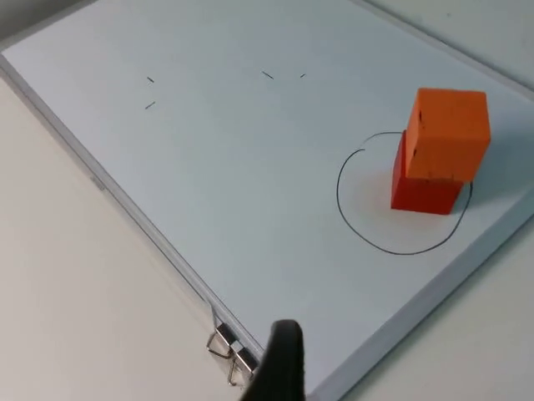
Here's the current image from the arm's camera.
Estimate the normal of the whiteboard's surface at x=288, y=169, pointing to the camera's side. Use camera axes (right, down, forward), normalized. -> [-0.08, -0.58, -0.81]
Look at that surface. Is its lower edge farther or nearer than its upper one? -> Nearer.
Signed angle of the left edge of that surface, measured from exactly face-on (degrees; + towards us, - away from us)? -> -4
